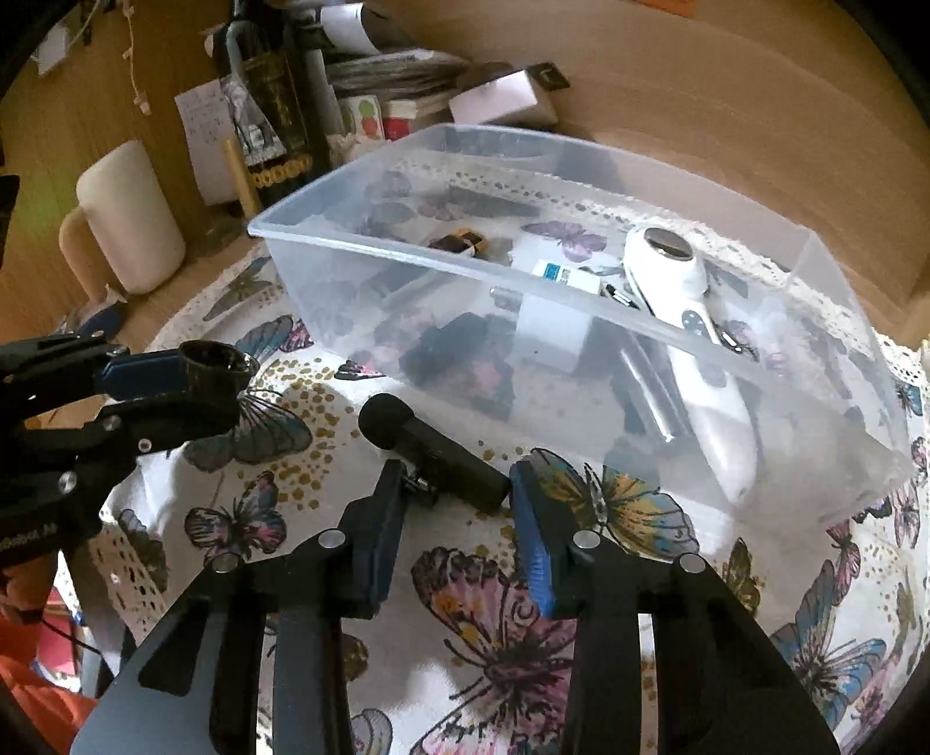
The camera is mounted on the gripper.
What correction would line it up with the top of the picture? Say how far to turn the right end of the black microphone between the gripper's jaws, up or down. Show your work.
Ends: right column 504, row 501; left column 363, row 405
Result: Turn it 34° up

